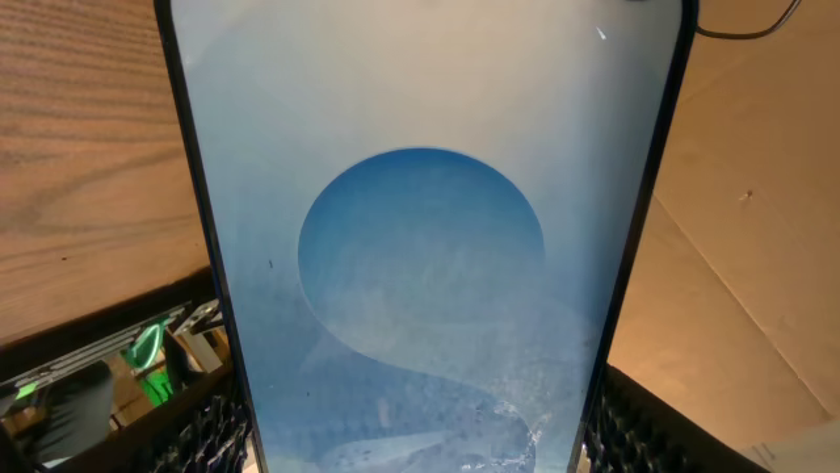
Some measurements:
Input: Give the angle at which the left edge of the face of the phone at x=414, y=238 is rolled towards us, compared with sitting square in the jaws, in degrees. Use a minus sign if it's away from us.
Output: 2
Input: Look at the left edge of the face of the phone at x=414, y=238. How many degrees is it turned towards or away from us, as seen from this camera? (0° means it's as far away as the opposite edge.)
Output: 1° towards
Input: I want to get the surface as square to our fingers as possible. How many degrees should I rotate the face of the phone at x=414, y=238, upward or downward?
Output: turn it 4° down
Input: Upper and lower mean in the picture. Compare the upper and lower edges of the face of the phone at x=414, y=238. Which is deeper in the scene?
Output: lower
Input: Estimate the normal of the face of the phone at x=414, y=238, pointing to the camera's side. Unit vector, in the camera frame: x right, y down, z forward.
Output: [0.03, 0.38, -0.92]
